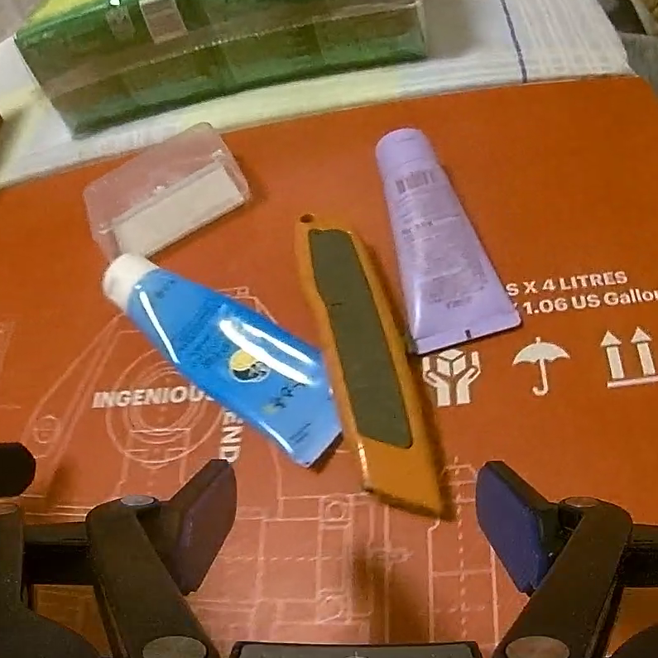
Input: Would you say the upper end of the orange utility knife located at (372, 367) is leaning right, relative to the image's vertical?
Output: No
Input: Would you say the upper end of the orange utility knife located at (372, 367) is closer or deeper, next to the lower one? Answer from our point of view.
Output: Deeper
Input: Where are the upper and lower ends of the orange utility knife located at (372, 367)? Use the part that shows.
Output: (321, 209) and (422, 524)
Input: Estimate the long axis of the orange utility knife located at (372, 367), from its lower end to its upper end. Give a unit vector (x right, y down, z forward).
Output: [-0.23, -0.80, 0.56]
